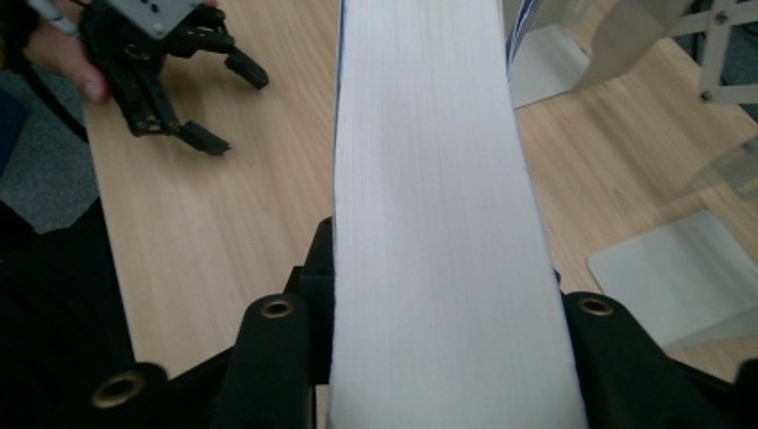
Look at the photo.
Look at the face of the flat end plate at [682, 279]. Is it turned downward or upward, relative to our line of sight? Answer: Up
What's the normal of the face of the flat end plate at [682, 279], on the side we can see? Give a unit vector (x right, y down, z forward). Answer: x=0.04, y=-0.40, z=-0.92
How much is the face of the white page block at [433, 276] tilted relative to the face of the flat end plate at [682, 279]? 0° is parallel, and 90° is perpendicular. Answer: 4°
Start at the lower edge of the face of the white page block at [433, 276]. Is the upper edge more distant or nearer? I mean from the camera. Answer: More distant
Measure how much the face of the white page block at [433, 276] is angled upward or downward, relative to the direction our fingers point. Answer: Up by 44°
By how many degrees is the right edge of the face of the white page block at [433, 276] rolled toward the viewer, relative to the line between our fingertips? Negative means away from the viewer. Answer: 1
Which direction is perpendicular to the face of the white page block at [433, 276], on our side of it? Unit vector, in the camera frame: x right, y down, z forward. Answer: x=-0.01, y=-0.43, z=-0.90
